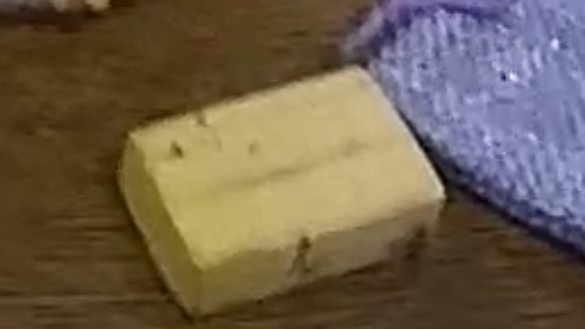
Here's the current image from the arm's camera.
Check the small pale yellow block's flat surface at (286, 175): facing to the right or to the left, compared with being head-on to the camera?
to the right

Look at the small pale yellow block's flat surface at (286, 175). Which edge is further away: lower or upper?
the upper edge

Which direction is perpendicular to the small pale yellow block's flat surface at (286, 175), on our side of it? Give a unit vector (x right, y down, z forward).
x=0.17, y=-0.56, z=-0.81

